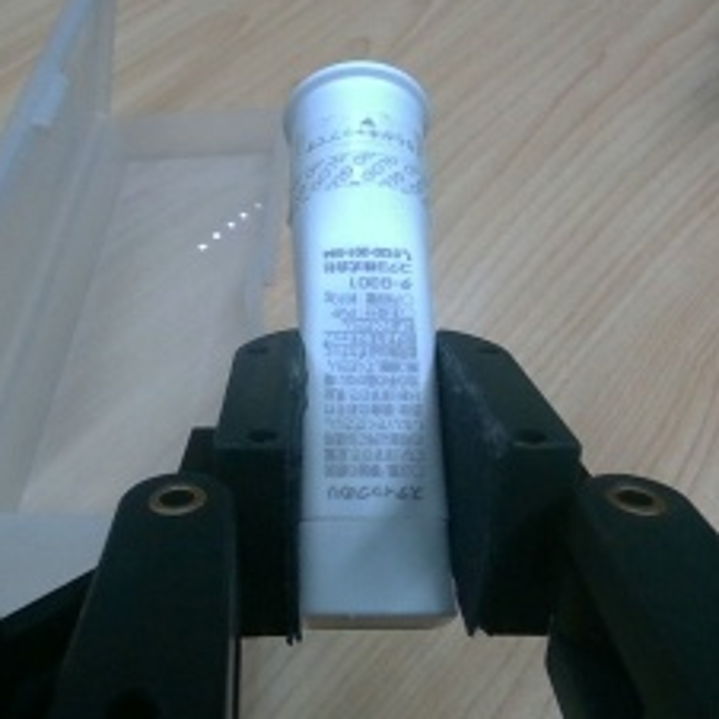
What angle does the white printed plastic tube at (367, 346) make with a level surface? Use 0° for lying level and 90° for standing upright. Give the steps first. Ends: upper (355, 62); lower (379, 625)
Axis, lower to upper (right, down, forward): (-0.04, -0.94, 0.35)
Up: (-0.04, -0.57, -0.82)
Result: 14 degrees.
